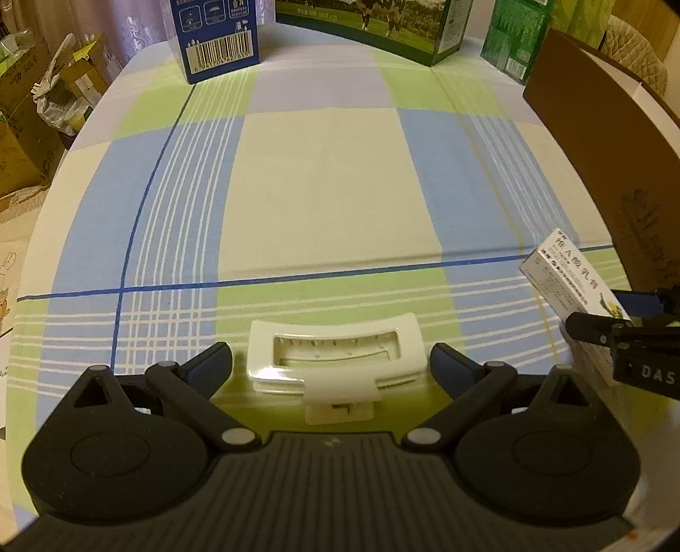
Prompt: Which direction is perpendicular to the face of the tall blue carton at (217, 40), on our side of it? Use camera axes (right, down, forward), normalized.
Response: [0.50, 0.78, -0.37]

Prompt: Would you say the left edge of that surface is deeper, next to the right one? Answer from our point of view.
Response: no

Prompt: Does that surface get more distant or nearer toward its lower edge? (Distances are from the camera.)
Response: more distant

